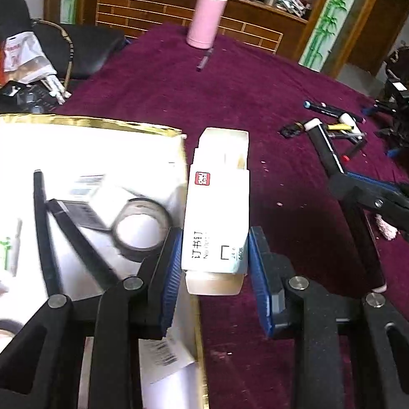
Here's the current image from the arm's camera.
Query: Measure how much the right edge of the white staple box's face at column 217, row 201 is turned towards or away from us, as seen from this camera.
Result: away from us by 9 degrees
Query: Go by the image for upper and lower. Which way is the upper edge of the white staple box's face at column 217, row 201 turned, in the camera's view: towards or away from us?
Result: away from us
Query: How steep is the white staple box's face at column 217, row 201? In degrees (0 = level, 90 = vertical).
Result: 17 degrees
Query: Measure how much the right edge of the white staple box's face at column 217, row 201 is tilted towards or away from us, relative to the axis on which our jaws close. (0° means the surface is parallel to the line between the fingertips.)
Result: away from us by 7 degrees
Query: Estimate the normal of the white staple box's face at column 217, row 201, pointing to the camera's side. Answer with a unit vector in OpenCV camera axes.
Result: (0.10, -0.36, -0.93)
